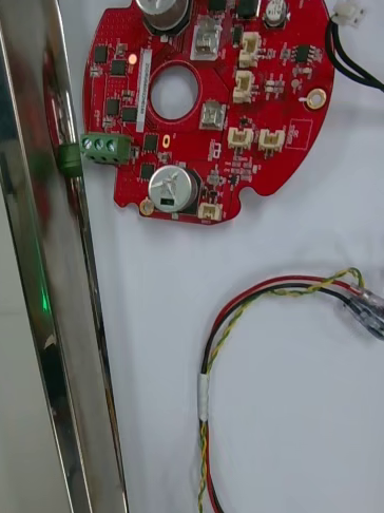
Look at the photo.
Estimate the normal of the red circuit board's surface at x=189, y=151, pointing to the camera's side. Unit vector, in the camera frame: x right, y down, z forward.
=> x=-0.17, y=0.10, z=-0.98
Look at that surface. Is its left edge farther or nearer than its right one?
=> farther
